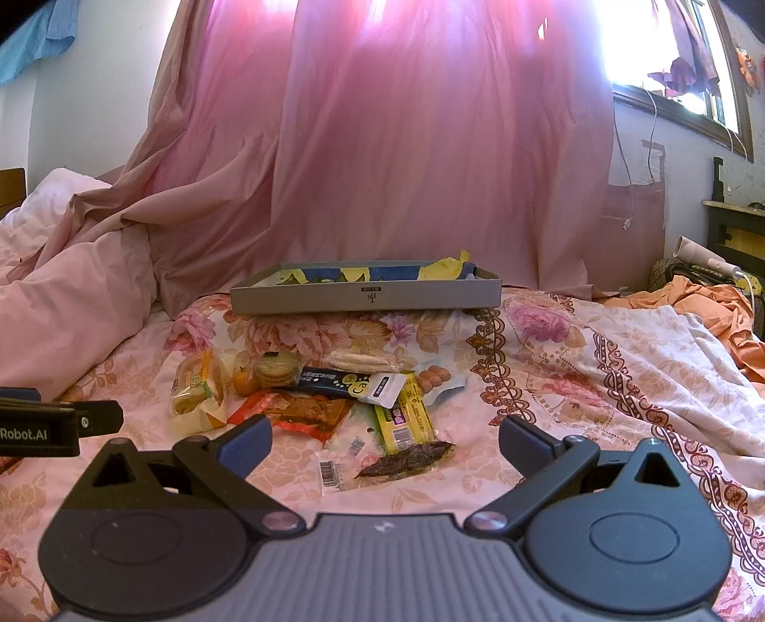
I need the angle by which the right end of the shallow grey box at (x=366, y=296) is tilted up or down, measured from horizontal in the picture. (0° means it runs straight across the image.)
2° up
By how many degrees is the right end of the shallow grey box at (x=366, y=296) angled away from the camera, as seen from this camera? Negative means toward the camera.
-3
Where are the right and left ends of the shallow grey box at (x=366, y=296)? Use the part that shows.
(x=501, y=294) and (x=230, y=301)
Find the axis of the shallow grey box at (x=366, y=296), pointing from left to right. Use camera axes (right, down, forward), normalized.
x=1.00, y=-0.02, z=0.00
